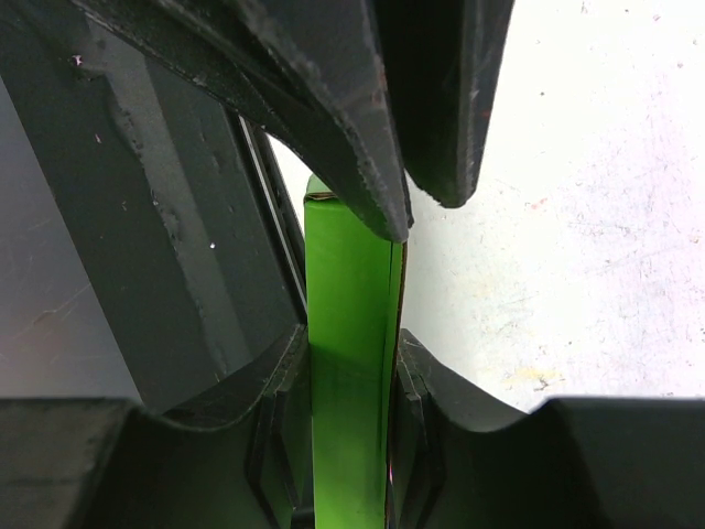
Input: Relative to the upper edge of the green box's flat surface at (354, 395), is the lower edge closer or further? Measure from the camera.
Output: Further
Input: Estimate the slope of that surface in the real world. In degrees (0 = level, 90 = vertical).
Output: 4 degrees
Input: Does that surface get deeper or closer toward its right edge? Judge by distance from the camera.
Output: Closer
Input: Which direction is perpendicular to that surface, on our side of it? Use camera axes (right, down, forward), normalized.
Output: x=-0.25, y=0.20, z=-0.95
